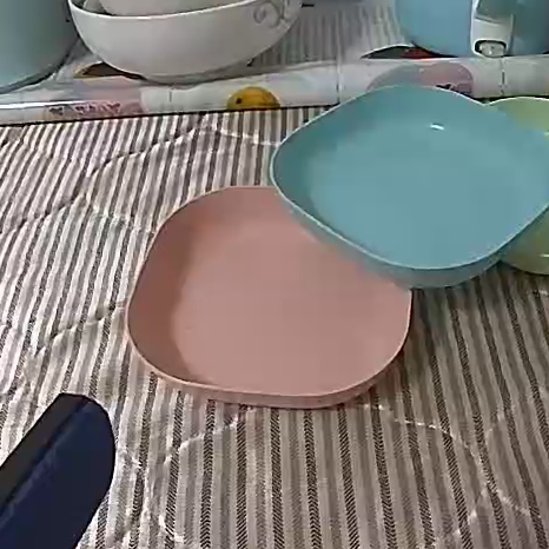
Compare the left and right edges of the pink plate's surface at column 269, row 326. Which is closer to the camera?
the right edge
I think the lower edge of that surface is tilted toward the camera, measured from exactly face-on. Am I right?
yes
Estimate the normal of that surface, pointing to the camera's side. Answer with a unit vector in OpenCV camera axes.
[-0.15, -0.66, -0.74]
